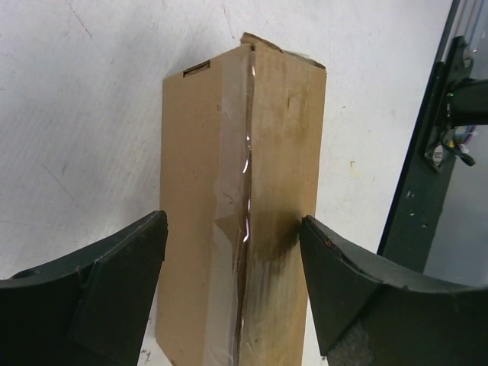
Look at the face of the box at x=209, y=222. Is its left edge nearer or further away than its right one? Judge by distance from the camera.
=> Further away.
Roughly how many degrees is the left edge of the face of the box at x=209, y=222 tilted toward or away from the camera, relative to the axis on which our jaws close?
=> 50 deg away.
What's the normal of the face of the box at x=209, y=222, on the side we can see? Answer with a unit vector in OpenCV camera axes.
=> [-0.77, 0.00, -0.63]
